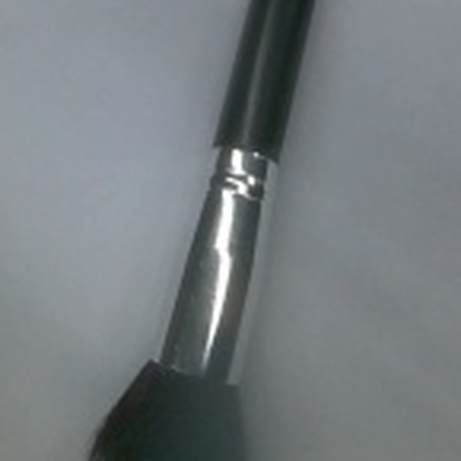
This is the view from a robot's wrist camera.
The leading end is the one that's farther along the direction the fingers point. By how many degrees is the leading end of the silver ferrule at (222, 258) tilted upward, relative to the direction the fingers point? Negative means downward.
52
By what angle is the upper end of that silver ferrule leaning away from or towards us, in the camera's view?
7 degrees away.
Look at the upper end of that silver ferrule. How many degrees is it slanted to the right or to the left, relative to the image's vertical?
15 degrees right.
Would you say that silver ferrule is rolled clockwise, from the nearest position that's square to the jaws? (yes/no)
Yes.
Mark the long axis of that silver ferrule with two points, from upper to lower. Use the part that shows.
(250, 152) and (192, 373)
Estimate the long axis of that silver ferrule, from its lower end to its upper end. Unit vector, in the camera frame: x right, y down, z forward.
[0.26, -0.95, 0.15]
